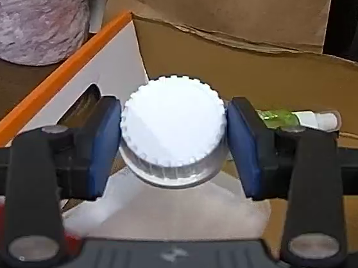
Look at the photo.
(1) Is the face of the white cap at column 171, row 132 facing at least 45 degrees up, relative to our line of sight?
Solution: No
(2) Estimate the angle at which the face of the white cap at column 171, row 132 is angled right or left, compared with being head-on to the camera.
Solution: Left by 3 degrees
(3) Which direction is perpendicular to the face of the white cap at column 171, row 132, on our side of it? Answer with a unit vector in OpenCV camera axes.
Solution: [-0.03, -0.46, -0.89]
